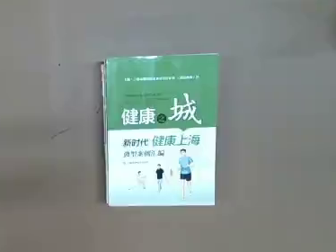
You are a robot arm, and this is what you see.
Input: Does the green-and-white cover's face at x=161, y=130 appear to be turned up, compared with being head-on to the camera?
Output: No.
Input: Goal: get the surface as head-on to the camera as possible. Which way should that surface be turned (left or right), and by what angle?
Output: Turn it 12° left.
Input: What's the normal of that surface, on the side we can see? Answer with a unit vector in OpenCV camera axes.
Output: x=0.22, y=0.13, z=-0.97
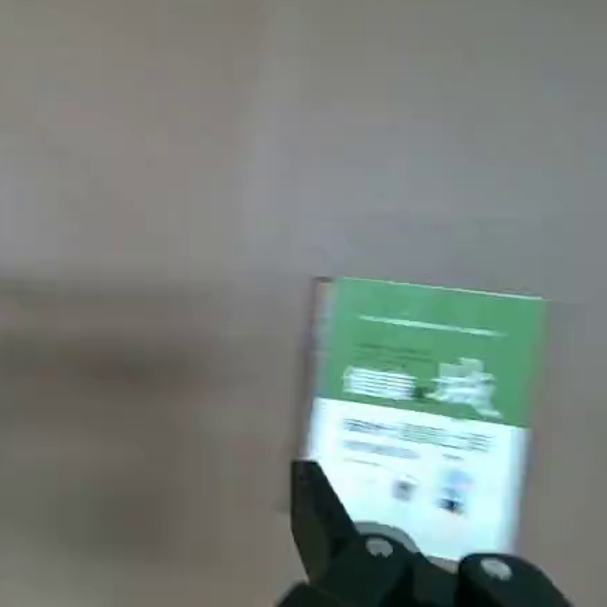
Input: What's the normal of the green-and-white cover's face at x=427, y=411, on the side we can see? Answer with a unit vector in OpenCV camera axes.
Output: x=0.06, y=0.09, z=-0.99
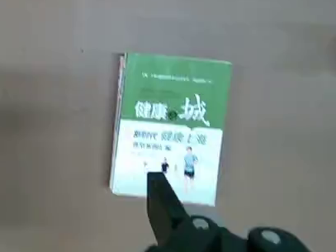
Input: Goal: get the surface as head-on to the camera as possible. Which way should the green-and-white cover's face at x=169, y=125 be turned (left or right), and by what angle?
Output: Turn it 15° left.
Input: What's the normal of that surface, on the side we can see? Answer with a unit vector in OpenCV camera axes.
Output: x=0.25, y=0.23, z=-0.94
